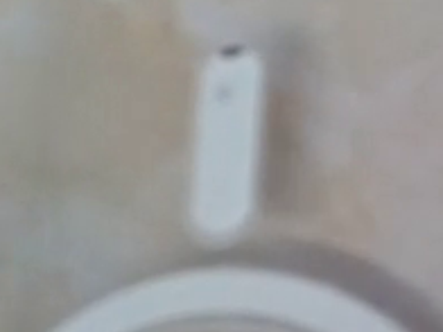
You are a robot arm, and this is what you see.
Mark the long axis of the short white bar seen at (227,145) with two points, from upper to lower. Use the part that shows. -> (234,45) and (222,244)
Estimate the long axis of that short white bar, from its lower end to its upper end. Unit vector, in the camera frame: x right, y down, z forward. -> (0.05, -0.91, 0.42)
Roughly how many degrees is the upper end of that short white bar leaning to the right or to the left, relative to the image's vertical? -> 3 degrees right
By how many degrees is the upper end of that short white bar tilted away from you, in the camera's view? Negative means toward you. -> 26
